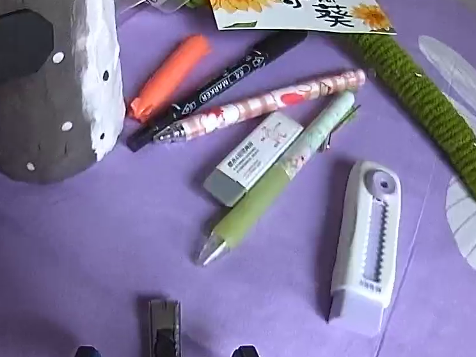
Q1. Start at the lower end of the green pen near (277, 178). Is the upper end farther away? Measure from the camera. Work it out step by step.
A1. Ends: upper (354, 91); lower (198, 265)
Axis, lower to upper (right, down, forward): [0.60, -0.61, 0.53]
Result: Yes

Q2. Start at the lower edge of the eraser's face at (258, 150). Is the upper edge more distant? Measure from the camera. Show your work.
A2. Normal (right, down, forward): [0.20, -0.57, -0.80]
Result: Yes

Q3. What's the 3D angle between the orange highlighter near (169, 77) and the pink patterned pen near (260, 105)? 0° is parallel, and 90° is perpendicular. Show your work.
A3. Ends: upper (205, 35); lower (133, 120)
Axis, lower to upper (right, down, forward): [0.42, -0.74, 0.53]
Other ends: right (366, 75); left (154, 140)
Other axis, left to right: [0.85, -0.35, 0.40]
Result: 35 degrees

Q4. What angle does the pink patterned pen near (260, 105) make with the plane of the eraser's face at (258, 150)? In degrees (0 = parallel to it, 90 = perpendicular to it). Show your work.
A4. Ends: left (154, 140); right (366, 75)
Axis, right to left (right, down, forward): [-0.85, 0.35, -0.40]
Other normal: [0.20, -0.57, -0.80]
Result: 2 degrees

